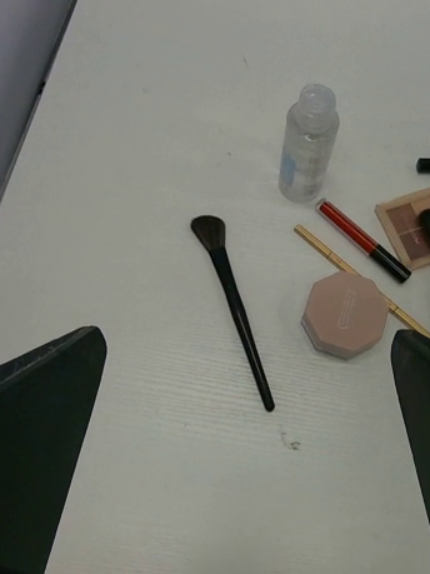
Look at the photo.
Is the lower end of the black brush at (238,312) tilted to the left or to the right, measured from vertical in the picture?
right

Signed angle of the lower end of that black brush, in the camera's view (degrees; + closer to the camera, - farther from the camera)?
17

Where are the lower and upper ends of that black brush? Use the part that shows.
(270,411) and (205,214)

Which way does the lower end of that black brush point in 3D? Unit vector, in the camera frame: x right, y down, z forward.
x=0.29, y=0.90, z=-0.34

